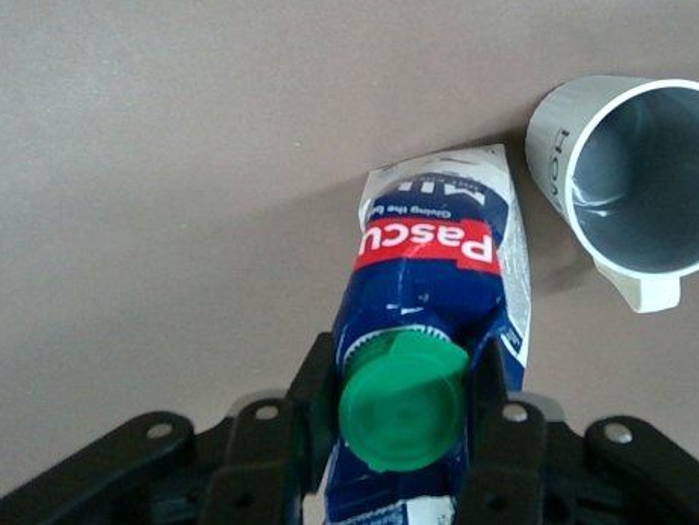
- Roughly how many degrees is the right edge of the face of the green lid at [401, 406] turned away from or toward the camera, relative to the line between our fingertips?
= away by 4 degrees
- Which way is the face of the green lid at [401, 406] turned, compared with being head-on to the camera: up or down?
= down
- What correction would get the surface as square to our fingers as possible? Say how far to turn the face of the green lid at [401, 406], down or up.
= turn it up by 3 degrees
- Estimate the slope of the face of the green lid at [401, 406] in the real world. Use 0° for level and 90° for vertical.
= 4 degrees
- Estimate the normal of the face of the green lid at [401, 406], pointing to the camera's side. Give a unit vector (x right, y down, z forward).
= x=-0.08, y=0.29, z=-0.95
